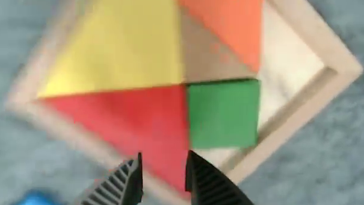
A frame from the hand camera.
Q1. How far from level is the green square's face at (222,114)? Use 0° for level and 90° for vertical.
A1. 2 degrees

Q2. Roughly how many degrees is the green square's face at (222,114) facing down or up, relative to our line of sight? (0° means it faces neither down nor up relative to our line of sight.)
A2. Down by 22 degrees

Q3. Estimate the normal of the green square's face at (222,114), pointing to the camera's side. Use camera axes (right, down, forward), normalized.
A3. [0.03, 0.33, -0.94]

